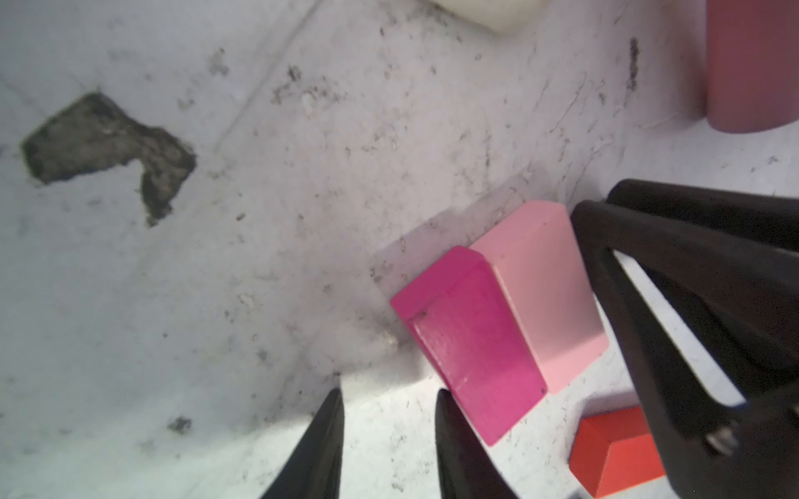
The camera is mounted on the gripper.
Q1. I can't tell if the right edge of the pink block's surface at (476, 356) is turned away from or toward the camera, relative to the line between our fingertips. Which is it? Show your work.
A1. Normal (right, down, forward): x=0.29, y=0.20, z=-0.94
Line between the fingertips: x=1.00, y=0.00, z=0.04
Result: away from the camera

